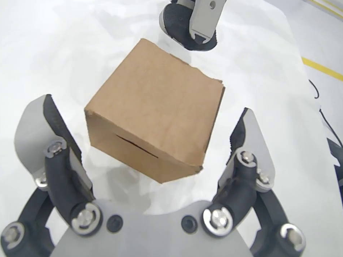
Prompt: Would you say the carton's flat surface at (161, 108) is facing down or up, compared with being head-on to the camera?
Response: up

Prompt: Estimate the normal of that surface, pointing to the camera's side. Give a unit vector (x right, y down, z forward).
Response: (0.36, -0.33, -0.87)

